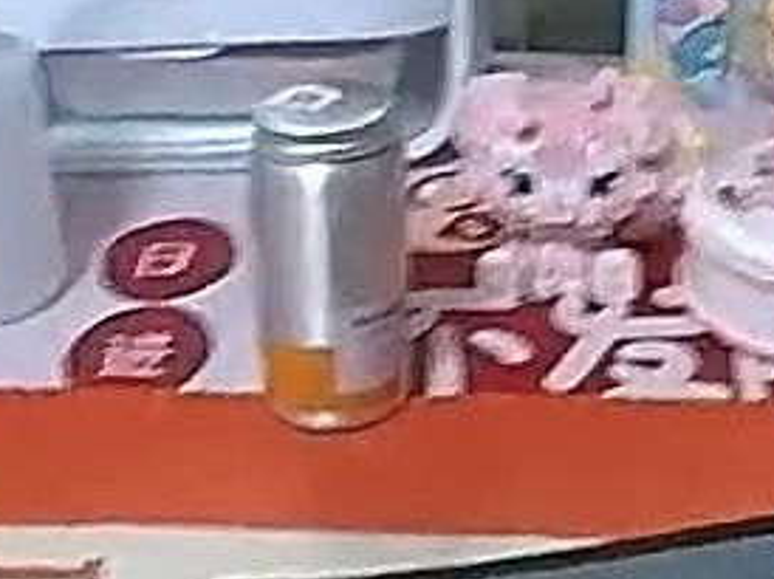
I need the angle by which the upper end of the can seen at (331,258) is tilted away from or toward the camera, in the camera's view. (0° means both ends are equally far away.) 24° toward.
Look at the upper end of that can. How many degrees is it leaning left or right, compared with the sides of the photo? 1° left.
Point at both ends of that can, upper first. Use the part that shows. (328,85) and (336,431)
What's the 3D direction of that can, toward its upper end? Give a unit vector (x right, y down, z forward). (-0.01, -0.91, -0.41)
